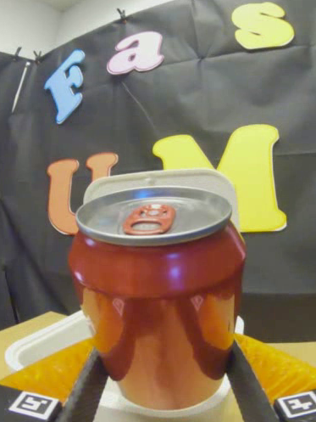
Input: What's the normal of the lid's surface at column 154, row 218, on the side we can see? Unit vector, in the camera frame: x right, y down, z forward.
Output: x=-0.05, y=-0.92, z=-0.39
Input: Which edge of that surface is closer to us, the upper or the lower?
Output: Lower
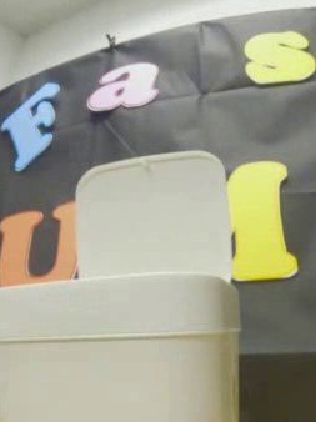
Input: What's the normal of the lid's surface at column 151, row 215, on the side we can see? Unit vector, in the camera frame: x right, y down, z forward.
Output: x=-0.32, y=-0.21, z=-0.93
